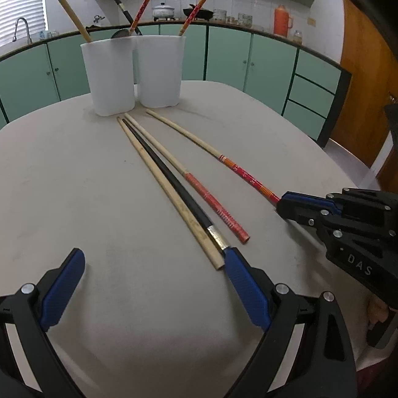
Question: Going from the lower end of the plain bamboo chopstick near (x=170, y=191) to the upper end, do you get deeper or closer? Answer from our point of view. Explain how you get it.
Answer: Ends: upper (x=116, y=118); lower (x=221, y=267)
Axis, lower to upper (right, down, forward): [-0.54, -0.69, 0.49]
Result: Deeper.

